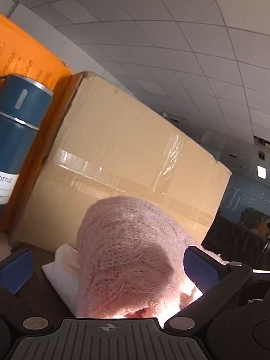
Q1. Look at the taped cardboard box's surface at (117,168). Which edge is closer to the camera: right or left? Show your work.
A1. Normal (right, down, forward): [0.56, 0.25, -0.79]
Result: left

